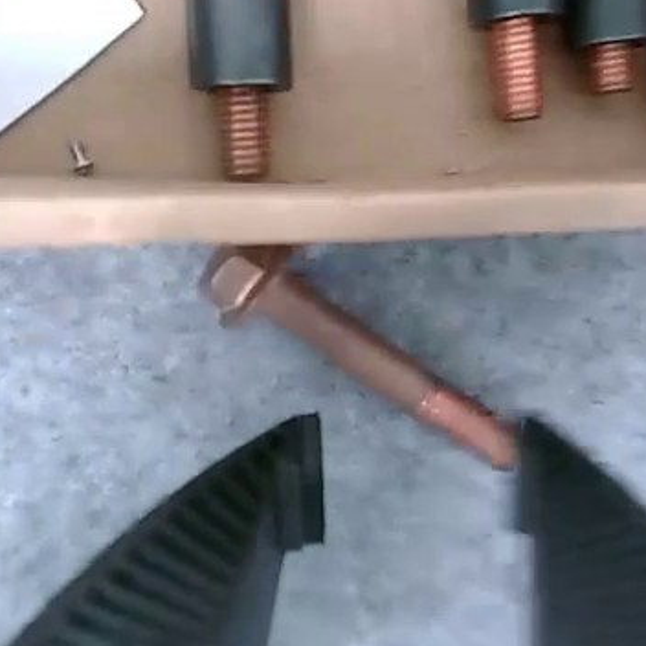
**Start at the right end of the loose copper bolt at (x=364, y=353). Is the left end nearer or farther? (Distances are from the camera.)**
Nearer.

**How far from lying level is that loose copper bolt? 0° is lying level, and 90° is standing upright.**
4 degrees.

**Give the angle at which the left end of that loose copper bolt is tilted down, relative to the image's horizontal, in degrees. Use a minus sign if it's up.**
-34

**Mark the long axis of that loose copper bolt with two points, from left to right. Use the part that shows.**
(x=214, y=251) and (x=517, y=457)

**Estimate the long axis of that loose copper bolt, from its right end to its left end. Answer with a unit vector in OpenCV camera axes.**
x=-0.78, y=-0.54, z=-0.31

